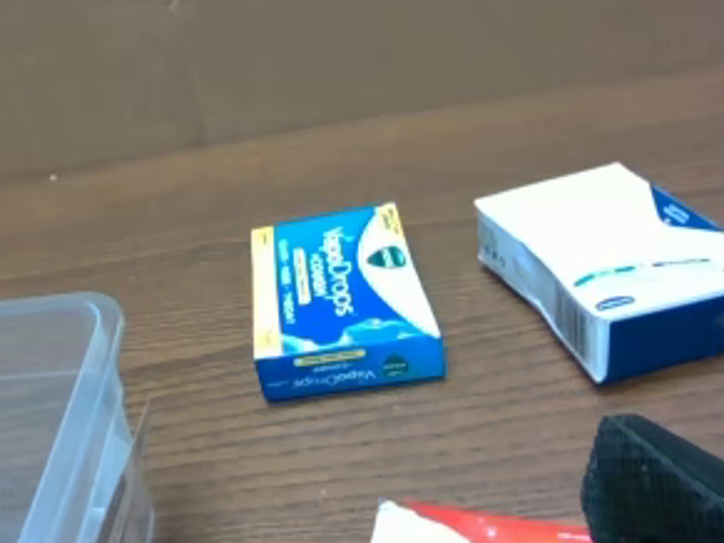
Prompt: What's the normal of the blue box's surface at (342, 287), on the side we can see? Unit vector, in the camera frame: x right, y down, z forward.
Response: (-0.13, -0.79, -0.60)

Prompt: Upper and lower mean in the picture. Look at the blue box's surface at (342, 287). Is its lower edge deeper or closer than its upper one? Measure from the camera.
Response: closer

